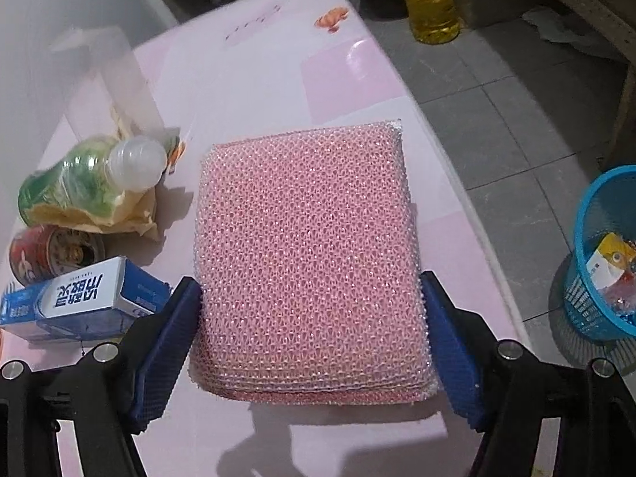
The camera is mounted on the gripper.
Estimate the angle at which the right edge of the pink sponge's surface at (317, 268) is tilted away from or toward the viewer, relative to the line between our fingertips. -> Toward by 10 degrees.
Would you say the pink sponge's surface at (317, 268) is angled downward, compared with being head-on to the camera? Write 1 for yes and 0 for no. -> 0
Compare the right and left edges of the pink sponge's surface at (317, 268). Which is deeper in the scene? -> Left.
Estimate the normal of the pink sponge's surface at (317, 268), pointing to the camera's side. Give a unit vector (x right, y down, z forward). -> (-0.14, -0.33, -0.93)
